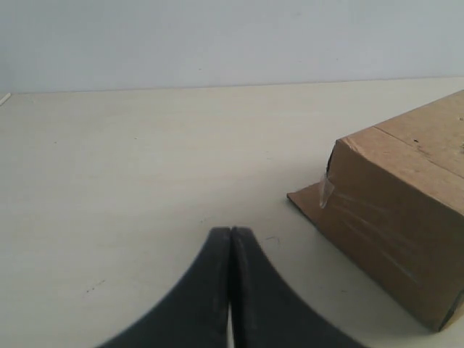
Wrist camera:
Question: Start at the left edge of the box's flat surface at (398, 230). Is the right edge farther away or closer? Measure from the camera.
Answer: Closer.

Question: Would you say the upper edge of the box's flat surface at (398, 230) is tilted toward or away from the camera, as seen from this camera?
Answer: Toward.

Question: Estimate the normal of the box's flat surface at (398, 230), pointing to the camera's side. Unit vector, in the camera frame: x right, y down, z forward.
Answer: (-0.86, 0.26, -0.43)

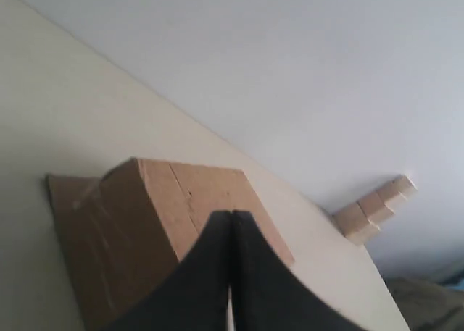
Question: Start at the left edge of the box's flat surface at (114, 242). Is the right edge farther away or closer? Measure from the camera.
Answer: Closer.

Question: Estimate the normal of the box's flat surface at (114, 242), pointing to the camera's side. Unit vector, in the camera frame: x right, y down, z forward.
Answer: (-0.47, -0.15, -0.87)

